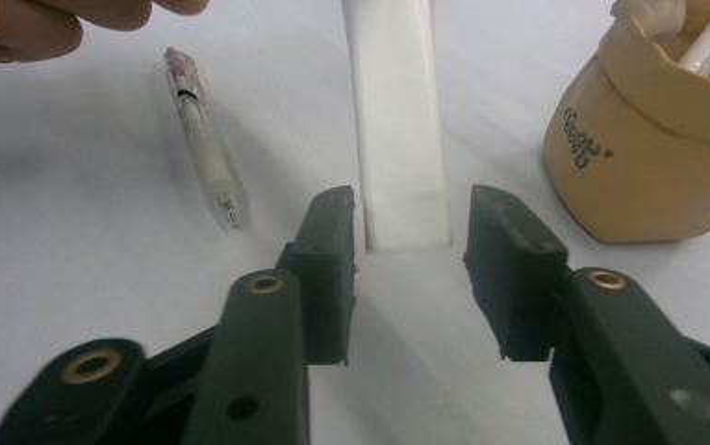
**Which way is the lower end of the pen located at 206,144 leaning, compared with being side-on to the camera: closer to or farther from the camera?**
Closer to the camera.

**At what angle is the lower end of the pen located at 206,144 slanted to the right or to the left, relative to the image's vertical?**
19° to the right.

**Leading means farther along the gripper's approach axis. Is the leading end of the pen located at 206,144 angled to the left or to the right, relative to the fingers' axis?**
To the left.

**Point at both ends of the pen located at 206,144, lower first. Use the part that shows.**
235,229 and 173,48

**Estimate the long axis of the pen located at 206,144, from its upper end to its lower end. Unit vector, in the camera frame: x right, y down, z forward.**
x=0.41, y=0.72, z=-0.56

